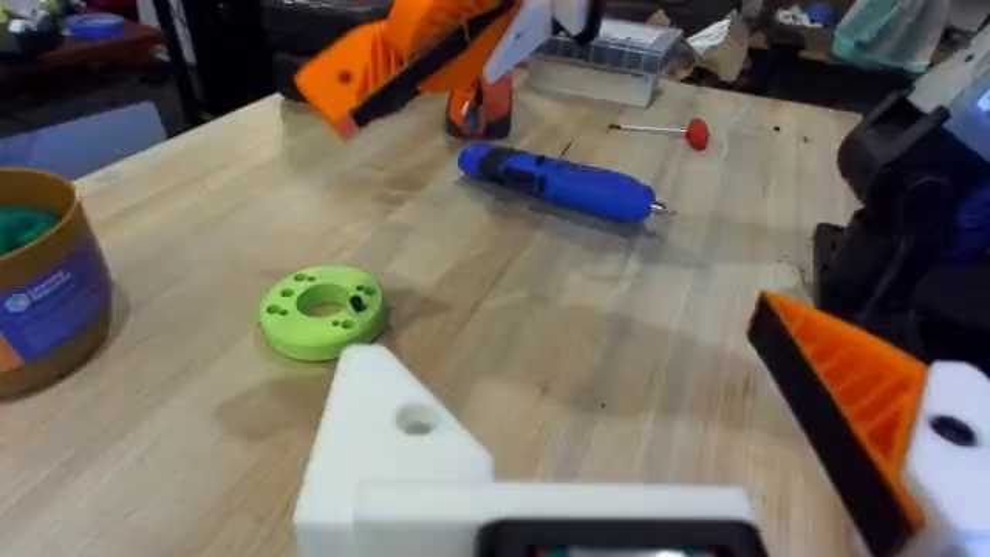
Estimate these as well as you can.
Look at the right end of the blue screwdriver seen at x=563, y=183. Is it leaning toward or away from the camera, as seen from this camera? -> toward
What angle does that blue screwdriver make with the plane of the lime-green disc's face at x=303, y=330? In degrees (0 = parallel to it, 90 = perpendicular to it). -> 1 degree
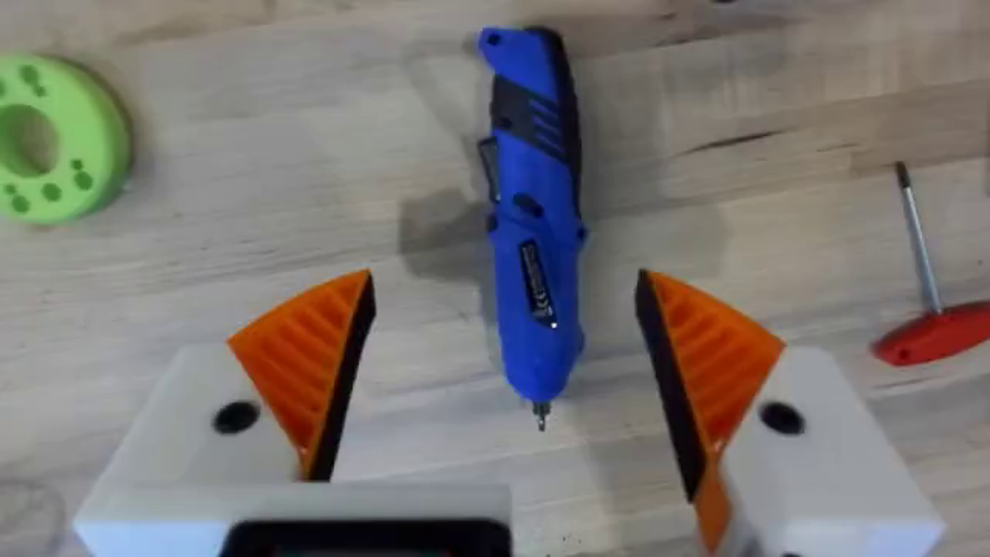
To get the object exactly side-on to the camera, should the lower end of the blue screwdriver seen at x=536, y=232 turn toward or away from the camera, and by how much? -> turn it 8 degrees toward the camera
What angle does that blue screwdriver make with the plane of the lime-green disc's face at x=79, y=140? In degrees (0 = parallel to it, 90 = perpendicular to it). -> 2 degrees
